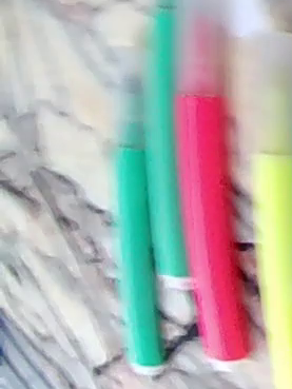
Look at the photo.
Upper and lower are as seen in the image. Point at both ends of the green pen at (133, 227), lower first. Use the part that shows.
(148, 374) and (134, 77)
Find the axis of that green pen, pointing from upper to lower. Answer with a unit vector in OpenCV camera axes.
[-0.05, 0.95, 0.32]
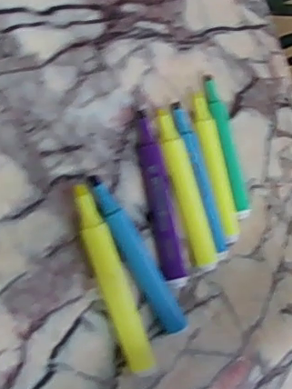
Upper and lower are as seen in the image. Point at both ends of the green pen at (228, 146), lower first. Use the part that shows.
(246, 216) and (208, 76)
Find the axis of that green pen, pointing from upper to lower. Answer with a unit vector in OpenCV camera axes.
[0.24, 0.97, -0.08]
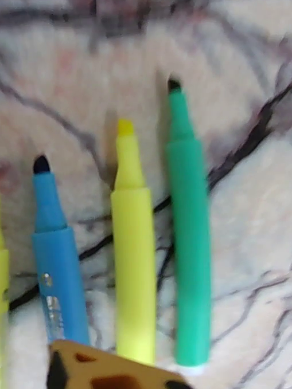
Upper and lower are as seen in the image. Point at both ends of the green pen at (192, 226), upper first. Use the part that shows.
(172, 76) and (189, 374)
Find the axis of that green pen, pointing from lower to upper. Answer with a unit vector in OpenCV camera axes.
[-0.11, -0.99, 0.03]
